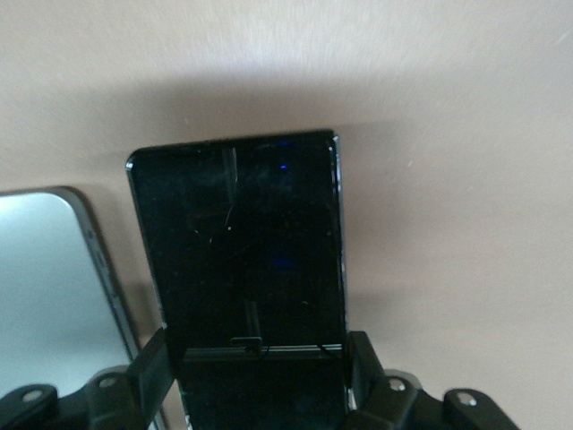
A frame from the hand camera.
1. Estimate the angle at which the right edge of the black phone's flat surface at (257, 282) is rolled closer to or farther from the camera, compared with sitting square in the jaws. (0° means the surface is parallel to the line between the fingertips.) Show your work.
Normal (right, down, forward): (-0.04, 0.29, -0.96)
Line between the fingertips: (1.00, -0.01, 0.00)
Result: closer to the camera by 3 degrees
